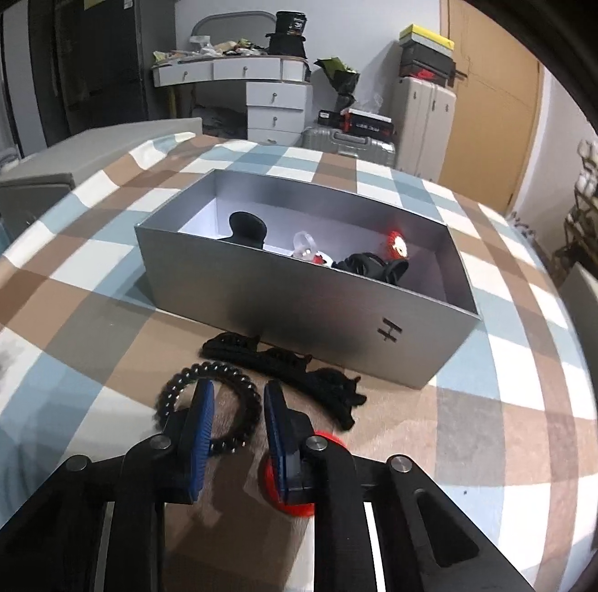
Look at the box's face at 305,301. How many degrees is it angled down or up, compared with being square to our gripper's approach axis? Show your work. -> Normal (right, down, forward): x=-0.24, y=0.64, z=-0.73
Fingers: x=-0.20, y=-0.19, z=0.96
Result: Down by 33 deg
